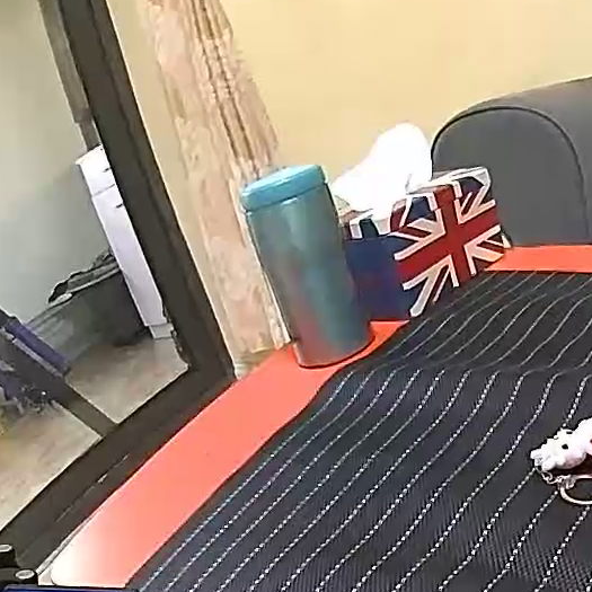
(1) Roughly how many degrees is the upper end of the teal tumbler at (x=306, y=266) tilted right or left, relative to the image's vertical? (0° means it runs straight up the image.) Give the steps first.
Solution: Ends: upper (x=280, y=169); lower (x=335, y=363)
Result: left by 16 deg
